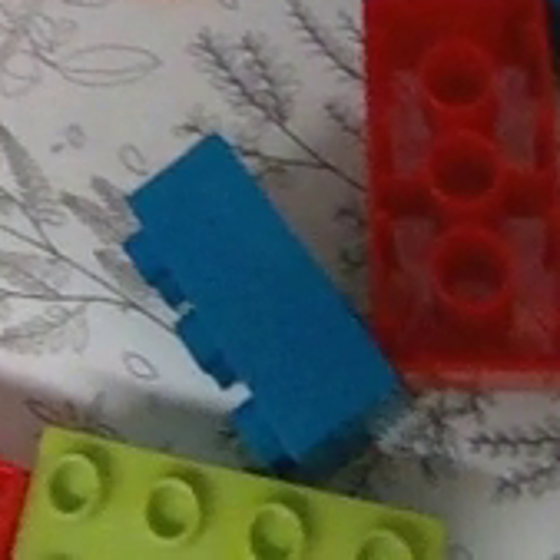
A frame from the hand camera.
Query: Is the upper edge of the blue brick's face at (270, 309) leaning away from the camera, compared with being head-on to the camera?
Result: yes
